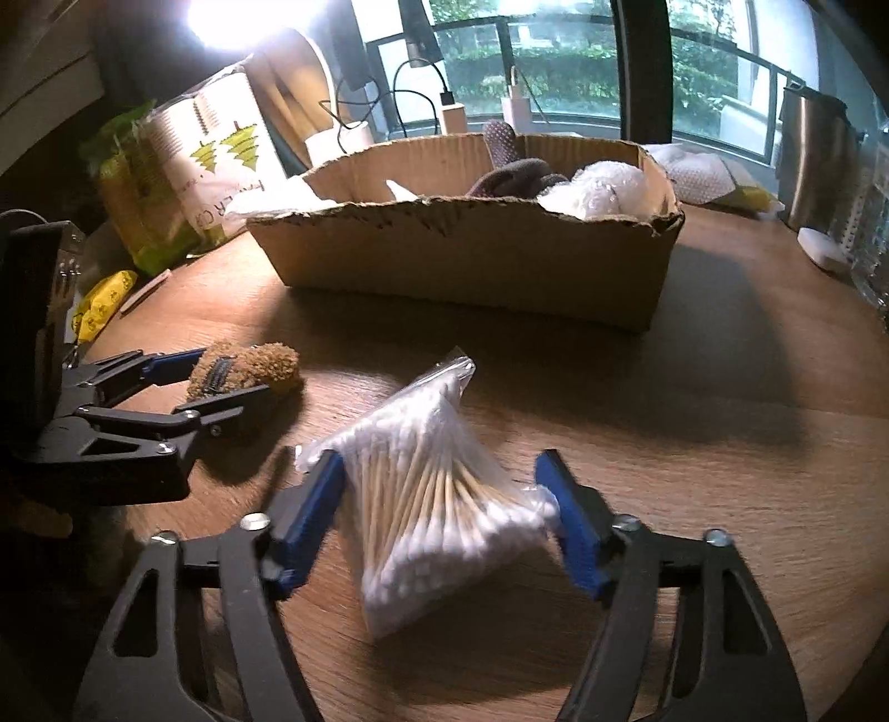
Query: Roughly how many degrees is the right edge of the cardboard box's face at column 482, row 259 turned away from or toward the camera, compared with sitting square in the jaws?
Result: 20 degrees toward
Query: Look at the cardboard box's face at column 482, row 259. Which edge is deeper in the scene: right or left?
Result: Left
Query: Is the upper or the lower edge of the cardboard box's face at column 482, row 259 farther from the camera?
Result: Lower
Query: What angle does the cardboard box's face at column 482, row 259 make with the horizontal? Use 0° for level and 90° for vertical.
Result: 82 degrees
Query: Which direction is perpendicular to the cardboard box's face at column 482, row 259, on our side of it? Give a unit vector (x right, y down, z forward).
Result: (-0.34, 0.83, -0.44)
